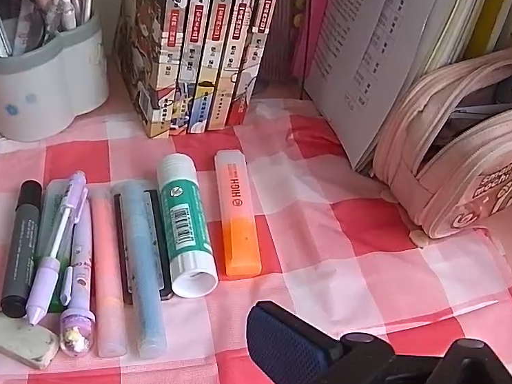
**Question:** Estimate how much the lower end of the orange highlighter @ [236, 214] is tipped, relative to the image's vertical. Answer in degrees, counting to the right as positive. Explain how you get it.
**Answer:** Ends: lower [243, 278]; upper [228, 149]
Result: 6

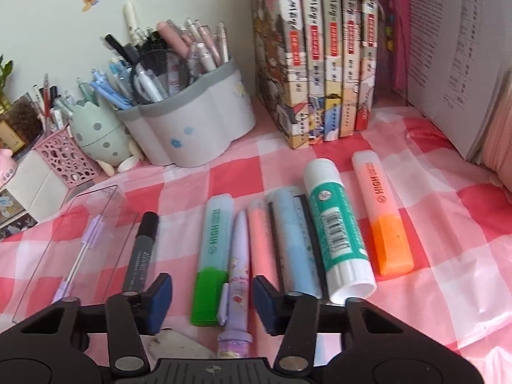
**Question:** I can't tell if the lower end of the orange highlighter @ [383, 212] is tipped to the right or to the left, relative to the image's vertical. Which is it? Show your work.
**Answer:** Ends: lower [399, 276]; upper [361, 149]
Result: right

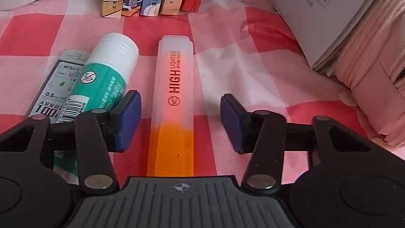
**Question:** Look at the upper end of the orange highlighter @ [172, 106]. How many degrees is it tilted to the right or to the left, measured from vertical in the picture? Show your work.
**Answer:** Ends: upper [173, 35]; lower [171, 177]
Result: 1° right

